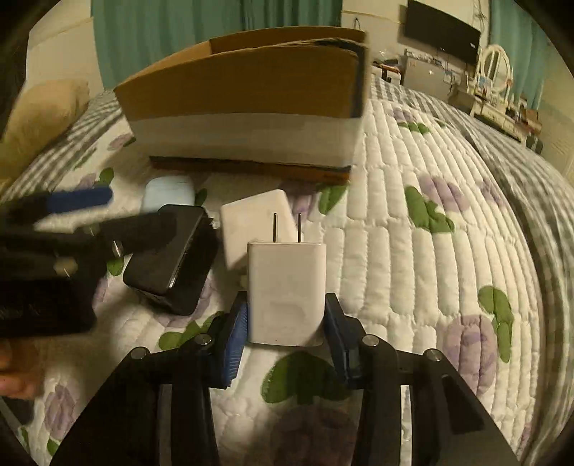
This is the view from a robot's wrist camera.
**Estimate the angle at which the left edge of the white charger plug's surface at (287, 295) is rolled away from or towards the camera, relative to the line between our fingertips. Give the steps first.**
Normal (right, down, forward): x=-0.13, y=-0.11, z=-0.99
Line between the fingertips: x=1.00, y=0.00, z=0.00
Result: 8° away from the camera

